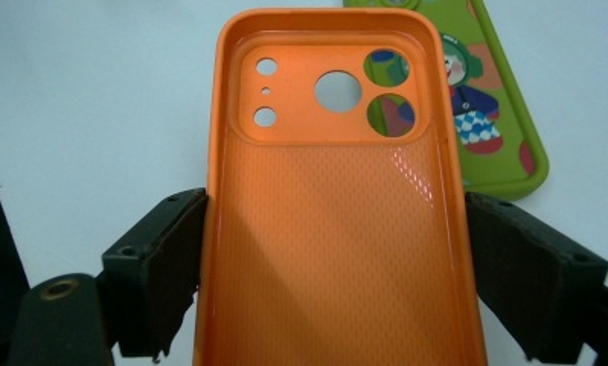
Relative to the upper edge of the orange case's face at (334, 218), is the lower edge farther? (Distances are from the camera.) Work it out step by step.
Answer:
Normal (right, down, forward): (0.01, -0.28, -0.96)
Result: No.
